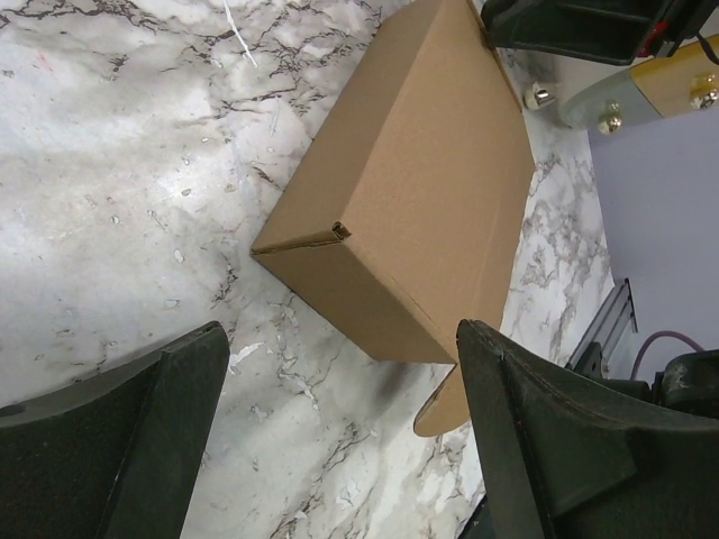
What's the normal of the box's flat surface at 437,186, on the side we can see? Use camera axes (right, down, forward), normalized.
[0.75, -0.09, -0.66]
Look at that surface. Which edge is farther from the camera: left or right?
right
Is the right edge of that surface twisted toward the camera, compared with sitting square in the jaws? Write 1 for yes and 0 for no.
0
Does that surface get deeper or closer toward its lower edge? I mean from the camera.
closer
